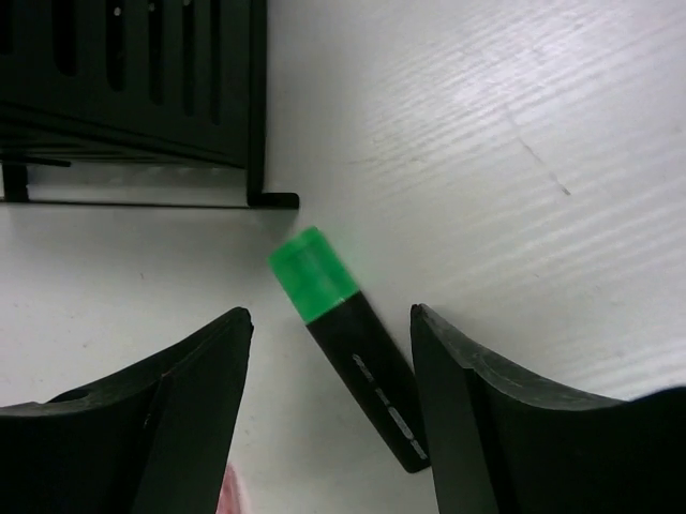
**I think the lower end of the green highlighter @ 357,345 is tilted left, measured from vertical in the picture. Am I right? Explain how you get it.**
Ends: lower 429,465; upper 292,237
Result: nope

